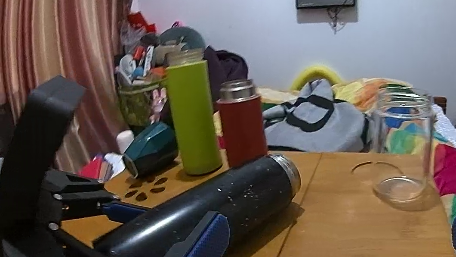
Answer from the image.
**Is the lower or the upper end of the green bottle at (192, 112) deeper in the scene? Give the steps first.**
Ends: upper (185, 51); lower (204, 174)
Axis, lower to upper (right, down, forward): x=-0.15, y=-0.96, z=-0.25
Result: the lower end

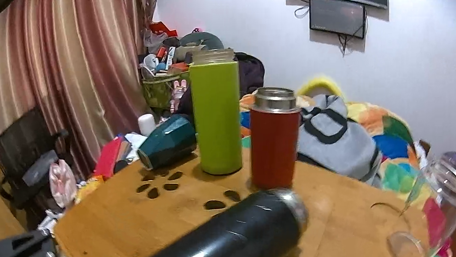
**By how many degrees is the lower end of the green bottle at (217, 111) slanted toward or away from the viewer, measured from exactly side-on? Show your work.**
Ends: lower (222, 174); upper (212, 49)
Axis, upper to lower (right, down, forward): x=0.06, y=0.95, z=0.32
Result: 15 degrees away from the viewer

